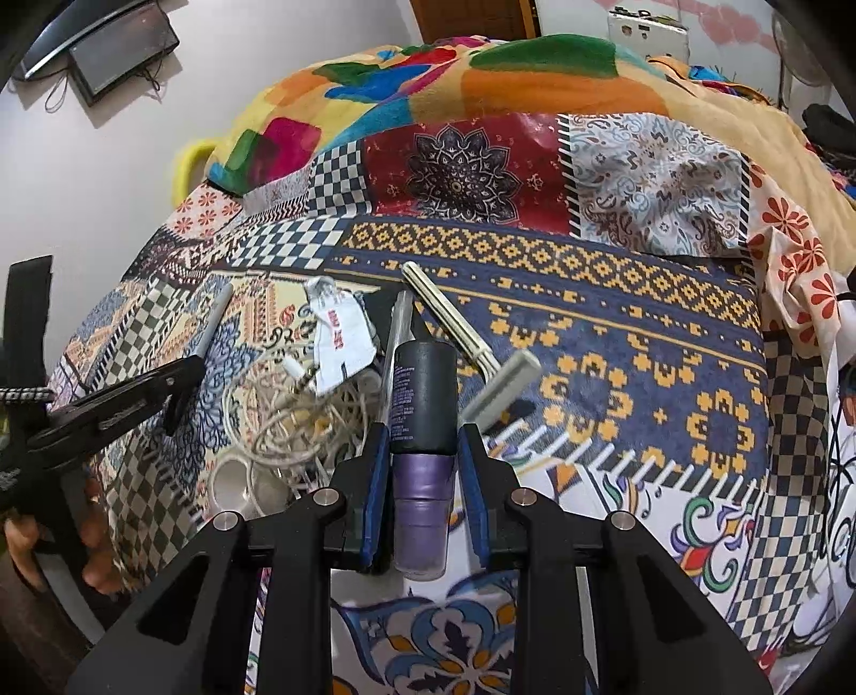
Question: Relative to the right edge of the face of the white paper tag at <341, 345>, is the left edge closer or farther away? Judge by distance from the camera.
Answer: farther away

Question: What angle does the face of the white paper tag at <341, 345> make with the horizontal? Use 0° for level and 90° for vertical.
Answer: 12°

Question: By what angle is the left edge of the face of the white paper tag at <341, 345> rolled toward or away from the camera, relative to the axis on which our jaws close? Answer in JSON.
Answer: {"direction": "away", "degrees": 21}

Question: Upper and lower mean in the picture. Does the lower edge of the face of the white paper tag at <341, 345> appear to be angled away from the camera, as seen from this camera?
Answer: no

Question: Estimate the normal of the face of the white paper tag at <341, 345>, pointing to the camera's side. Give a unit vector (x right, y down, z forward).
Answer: (-0.33, -0.65, -0.68)

